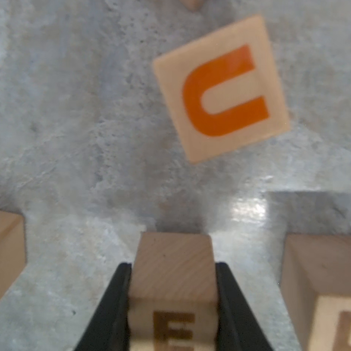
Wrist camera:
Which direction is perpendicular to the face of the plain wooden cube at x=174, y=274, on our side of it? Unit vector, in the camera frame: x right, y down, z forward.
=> (0.00, -0.87, -0.49)
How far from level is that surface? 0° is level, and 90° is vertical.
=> 87°.
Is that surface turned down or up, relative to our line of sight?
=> Up.
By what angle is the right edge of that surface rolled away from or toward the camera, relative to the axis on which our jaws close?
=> 0°.
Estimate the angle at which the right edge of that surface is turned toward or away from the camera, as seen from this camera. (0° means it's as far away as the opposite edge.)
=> 0°.
